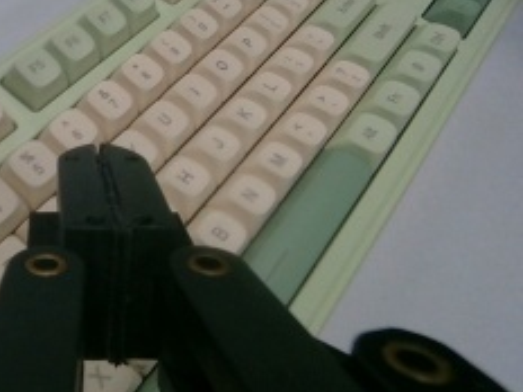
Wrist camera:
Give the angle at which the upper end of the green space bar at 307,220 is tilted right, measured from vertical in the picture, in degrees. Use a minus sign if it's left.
36
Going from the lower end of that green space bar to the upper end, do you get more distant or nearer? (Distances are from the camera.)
more distant
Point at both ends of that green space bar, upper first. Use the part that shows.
356,152 and 260,285
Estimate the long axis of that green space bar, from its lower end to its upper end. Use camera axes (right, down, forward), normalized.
[0.47, -0.62, 0.63]
